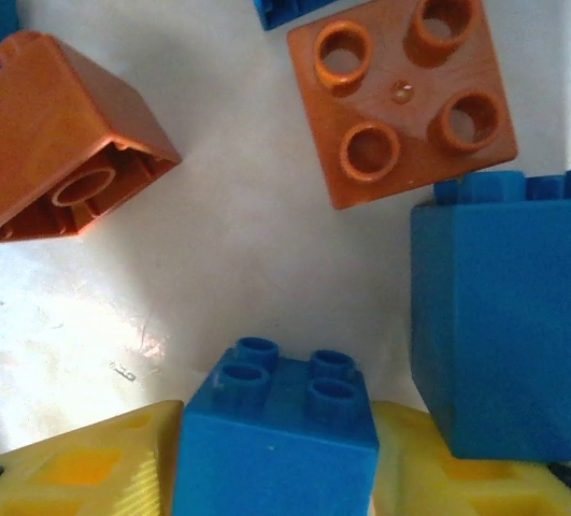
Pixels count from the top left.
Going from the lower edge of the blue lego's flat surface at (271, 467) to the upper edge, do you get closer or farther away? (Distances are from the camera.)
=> Closer
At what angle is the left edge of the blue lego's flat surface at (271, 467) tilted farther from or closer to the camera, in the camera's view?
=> 7° farther
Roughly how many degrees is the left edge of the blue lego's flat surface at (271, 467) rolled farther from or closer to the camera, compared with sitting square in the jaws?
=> 6° farther
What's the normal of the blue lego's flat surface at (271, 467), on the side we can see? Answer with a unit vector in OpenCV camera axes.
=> x=-0.07, y=0.13, z=-0.99
